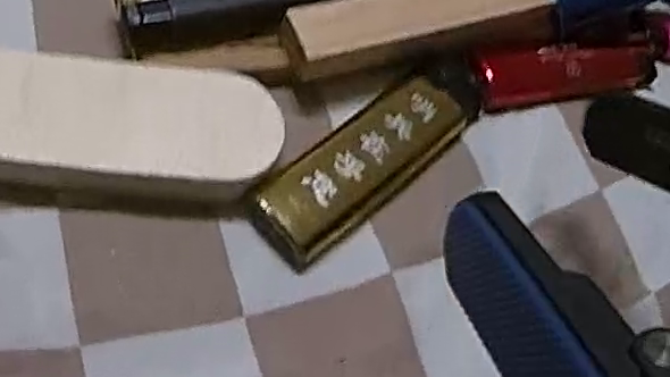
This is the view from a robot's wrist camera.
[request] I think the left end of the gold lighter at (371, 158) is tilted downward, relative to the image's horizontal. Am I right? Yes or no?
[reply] Yes.
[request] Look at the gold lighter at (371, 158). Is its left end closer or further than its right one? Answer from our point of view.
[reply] Closer.
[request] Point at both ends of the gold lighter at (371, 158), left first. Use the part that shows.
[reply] (266, 239) and (471, 72)
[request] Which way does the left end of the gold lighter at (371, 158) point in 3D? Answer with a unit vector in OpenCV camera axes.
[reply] (-0.69, 0.54, -0.48)
